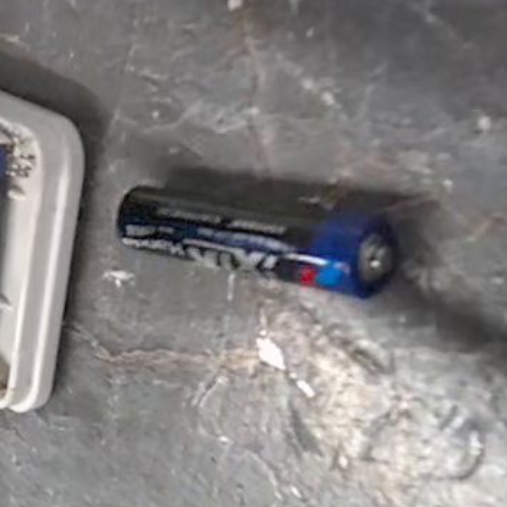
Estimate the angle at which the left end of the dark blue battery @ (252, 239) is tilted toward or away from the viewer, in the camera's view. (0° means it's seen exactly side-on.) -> 38 degrees away
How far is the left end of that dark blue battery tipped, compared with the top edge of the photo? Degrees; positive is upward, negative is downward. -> 10
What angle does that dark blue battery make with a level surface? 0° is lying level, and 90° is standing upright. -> 1 degree
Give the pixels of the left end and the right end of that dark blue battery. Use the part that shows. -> (117, 214) and (398, 266)
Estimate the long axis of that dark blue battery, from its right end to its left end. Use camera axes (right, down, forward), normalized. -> [-0.78, -0.16, 0.60]
